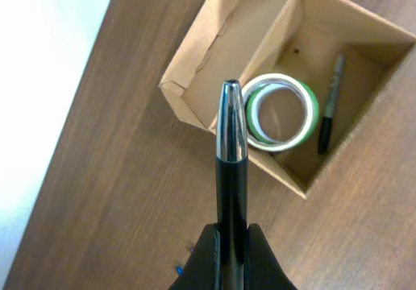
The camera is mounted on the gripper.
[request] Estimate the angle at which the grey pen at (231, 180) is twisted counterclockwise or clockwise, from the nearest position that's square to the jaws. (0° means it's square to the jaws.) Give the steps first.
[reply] Ends: upper (232, 80); lower (231, 289)
Axis, lower to upper (right, down, forward): [-0.02, -0.97, -0.23]
Fingers: [0.10, -0.44, 0.89]
Result: 0 degrees.
